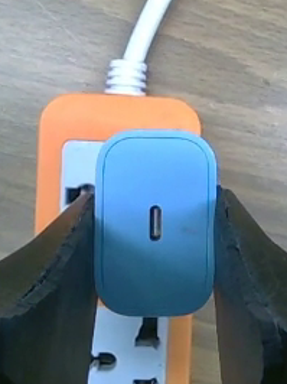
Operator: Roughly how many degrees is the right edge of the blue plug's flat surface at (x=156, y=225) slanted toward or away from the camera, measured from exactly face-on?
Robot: Toward by 1 degree.
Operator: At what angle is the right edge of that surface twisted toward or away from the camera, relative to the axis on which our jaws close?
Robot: Away by 1 degree.
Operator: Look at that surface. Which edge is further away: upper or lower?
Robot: Lower.
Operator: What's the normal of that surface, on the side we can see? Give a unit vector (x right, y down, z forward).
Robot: [-0.04, 0.11, -0.99]
